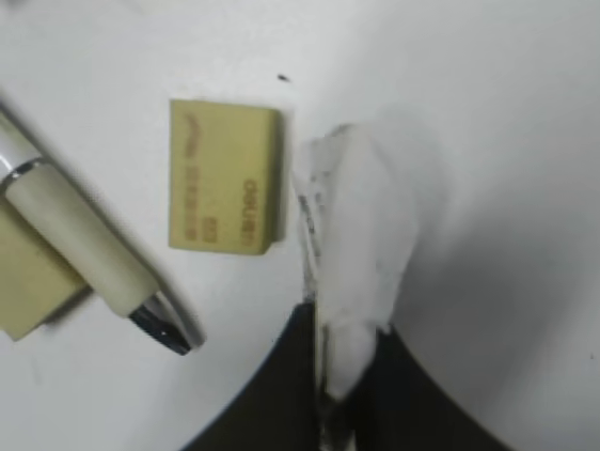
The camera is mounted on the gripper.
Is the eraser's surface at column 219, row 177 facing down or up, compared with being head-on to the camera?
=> Down
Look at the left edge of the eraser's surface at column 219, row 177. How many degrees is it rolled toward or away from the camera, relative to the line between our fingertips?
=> Away from the camera by 1°
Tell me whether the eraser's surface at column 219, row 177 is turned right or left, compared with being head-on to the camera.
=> Left
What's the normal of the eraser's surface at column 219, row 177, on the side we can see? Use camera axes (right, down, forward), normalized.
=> [-0.08, 0.25, -0.96]
